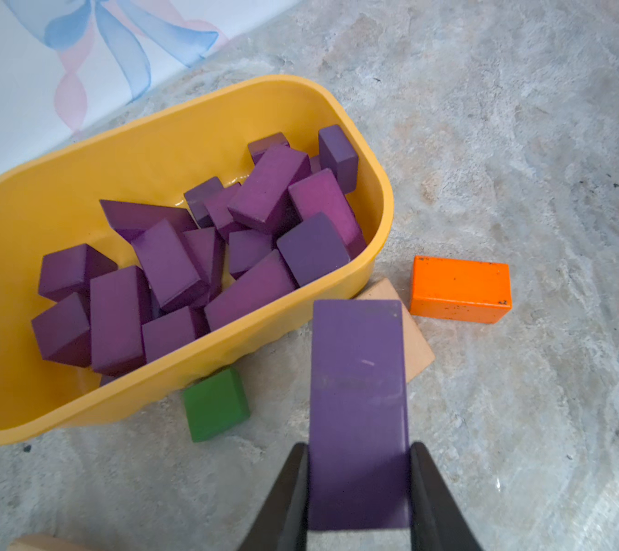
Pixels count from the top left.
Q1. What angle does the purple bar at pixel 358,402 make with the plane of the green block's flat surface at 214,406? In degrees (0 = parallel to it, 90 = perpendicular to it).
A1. 5 degrees

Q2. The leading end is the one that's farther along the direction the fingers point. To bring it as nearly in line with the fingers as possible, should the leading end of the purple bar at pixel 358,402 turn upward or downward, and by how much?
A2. turn it downward by 46 degrees

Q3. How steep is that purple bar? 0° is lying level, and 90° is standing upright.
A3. 7 degrees

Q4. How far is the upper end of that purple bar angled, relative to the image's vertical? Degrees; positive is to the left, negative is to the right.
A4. 0

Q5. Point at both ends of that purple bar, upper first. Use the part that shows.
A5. 357,300 and 358,530

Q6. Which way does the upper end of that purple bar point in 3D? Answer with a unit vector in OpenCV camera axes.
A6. (0.04, -0.95, 0.31)

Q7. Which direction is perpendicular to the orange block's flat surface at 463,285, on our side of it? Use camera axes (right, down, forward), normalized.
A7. (-0.18, -0.42, -0.89)

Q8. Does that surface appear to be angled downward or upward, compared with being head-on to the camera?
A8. upward

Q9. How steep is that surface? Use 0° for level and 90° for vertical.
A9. 0 degrees

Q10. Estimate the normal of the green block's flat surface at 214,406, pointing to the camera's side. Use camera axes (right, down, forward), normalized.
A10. (-0.18, -0.40, -0.90)

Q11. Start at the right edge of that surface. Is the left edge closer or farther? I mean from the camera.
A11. farther

